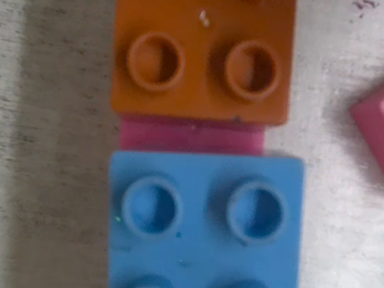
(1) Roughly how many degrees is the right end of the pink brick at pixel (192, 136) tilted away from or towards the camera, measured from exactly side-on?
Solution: 1° away from the camera.
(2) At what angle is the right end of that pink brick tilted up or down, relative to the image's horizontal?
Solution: 4° down.
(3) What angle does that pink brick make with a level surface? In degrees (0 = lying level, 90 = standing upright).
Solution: 3°.
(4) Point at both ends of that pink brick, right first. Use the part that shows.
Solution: (263, 141) and (119, 131)
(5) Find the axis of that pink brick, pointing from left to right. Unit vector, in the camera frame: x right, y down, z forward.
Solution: x=1.00, y=0.06, z=0.02
